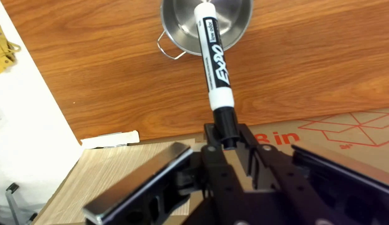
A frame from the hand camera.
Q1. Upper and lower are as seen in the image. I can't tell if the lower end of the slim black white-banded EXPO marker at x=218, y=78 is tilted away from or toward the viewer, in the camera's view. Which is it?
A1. Toward the viewer

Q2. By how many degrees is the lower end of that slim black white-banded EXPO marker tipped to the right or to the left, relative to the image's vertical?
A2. 10° to the right

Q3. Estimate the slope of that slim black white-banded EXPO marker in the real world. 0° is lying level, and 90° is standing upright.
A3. 49°

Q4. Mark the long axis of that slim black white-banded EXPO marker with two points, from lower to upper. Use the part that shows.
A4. x=230, y=149 and x=204, y=2

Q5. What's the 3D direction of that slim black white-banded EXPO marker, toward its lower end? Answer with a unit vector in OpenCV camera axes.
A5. (0.12, 0.93, -0.36)

